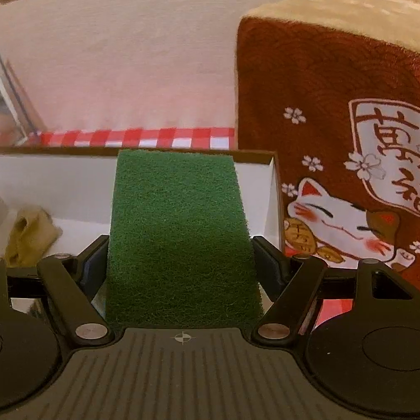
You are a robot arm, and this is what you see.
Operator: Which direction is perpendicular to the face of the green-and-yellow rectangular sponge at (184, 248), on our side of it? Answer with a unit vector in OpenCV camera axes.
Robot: x=0.11, y=-0.59, z=-0.80
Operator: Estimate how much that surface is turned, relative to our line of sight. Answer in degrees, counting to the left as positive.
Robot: -3
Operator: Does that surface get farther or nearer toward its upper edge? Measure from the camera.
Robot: Farther
